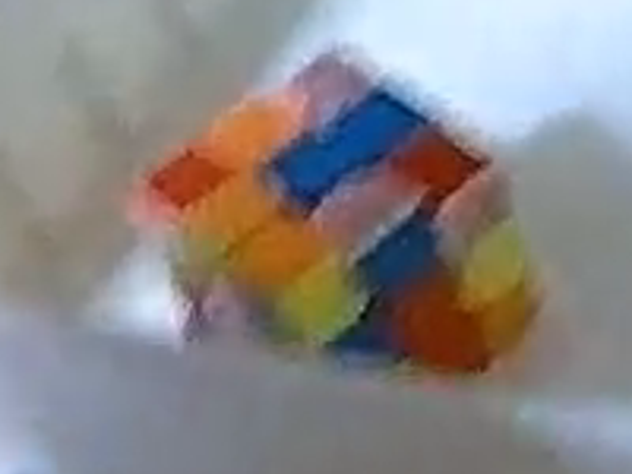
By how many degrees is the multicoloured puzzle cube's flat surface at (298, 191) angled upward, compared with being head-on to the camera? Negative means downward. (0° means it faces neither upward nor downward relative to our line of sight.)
47
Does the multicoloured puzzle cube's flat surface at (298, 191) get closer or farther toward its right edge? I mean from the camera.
Closer.
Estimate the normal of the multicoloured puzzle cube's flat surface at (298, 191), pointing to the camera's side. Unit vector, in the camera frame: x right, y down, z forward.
[-0.25, -0.69, -0.67]
